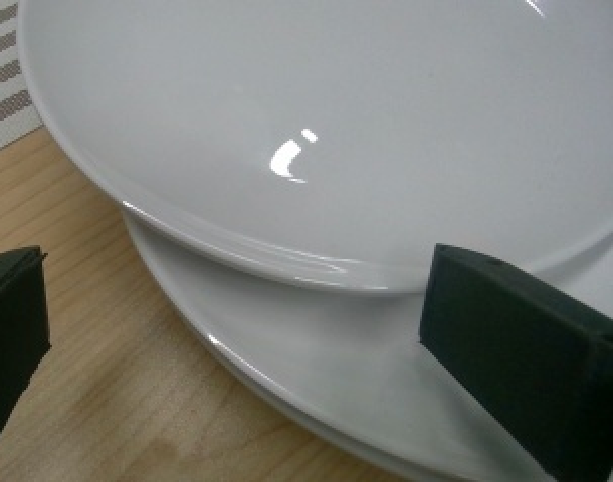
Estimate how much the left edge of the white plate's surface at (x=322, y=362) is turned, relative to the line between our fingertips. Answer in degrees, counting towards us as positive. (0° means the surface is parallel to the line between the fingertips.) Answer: 6
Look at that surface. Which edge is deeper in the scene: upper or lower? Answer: The upper edge
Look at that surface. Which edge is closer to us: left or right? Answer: The left edge
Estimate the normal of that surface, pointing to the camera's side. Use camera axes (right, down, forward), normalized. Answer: [0.32, -0.55, -0.77]
